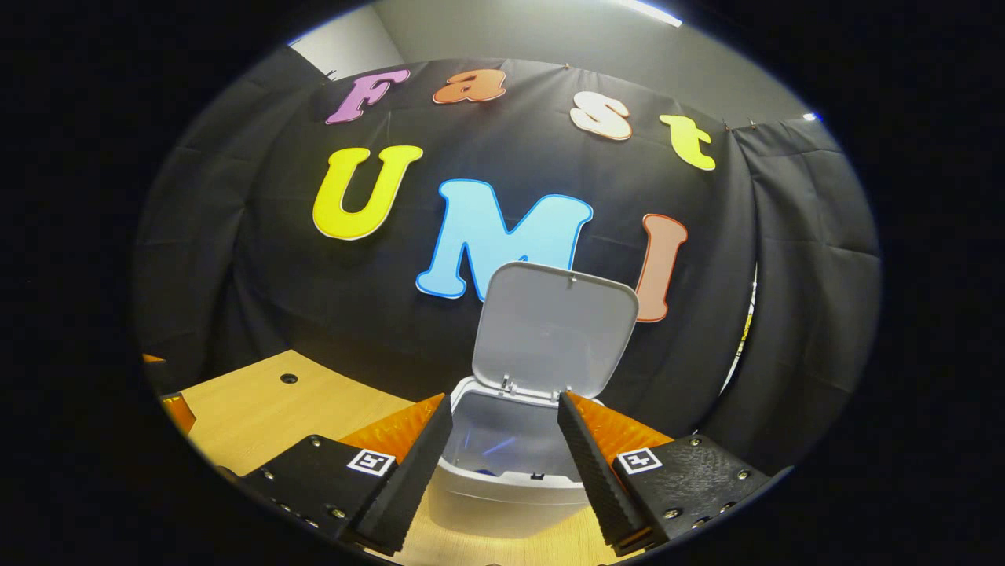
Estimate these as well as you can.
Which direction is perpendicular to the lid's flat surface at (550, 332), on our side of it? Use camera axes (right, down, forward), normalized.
x=-0.15, y=0.20, z=-0.97
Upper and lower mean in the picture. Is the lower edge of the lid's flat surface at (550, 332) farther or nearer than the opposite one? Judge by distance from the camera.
farther
